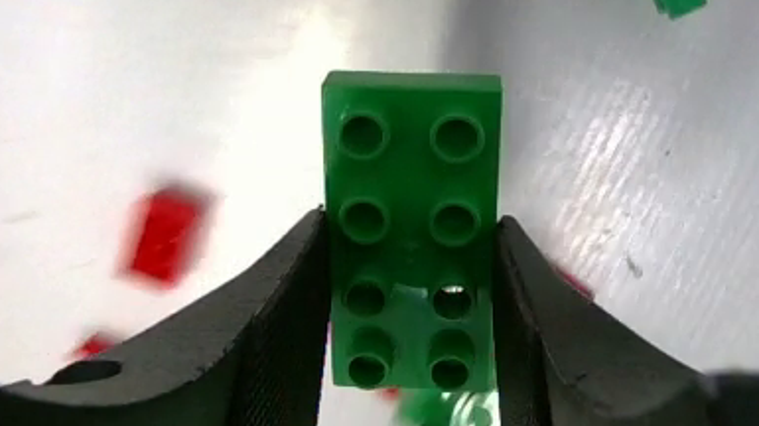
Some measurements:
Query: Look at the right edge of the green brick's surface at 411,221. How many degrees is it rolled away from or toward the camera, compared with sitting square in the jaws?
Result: Toward the camera by 1 deg
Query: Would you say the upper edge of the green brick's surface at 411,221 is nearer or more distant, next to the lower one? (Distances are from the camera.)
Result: Nearer
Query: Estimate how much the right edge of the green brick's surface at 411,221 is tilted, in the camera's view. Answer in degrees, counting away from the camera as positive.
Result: -4
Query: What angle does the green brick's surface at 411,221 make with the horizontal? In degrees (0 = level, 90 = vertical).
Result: 4 deg
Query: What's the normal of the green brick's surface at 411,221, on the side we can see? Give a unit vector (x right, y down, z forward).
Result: [-0.10, 0.40, -0.91]
